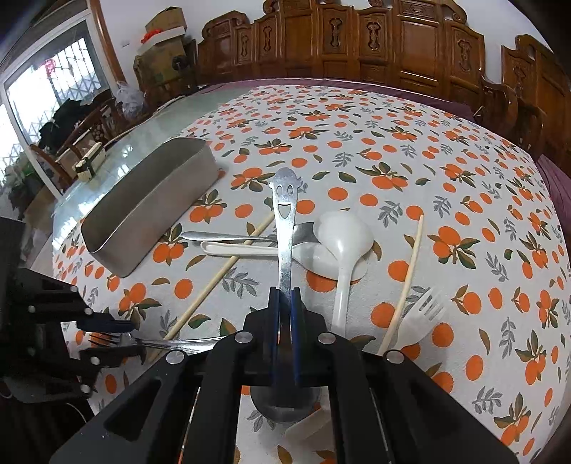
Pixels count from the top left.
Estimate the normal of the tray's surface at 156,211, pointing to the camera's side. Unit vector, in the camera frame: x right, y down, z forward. (0.83, 0.34, -0.43)
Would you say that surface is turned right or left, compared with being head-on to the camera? Right
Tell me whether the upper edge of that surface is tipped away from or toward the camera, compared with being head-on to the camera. Toward the camera
